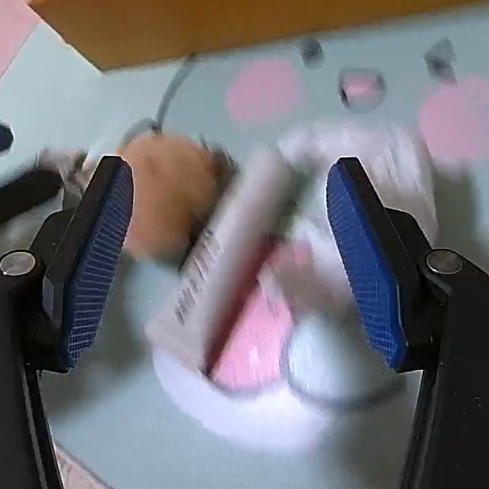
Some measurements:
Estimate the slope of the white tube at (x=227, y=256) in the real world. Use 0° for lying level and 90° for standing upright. 3°
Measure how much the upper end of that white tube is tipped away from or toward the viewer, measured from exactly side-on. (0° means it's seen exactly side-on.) 0°
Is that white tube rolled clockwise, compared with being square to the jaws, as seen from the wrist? yes
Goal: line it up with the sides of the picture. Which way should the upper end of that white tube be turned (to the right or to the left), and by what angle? turn it to the left by 28°
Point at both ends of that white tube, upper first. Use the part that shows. (x=281, y=151) and (x=171, y=358)
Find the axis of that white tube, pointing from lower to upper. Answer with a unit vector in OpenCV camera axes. (0.45, -0.89, 0.03)
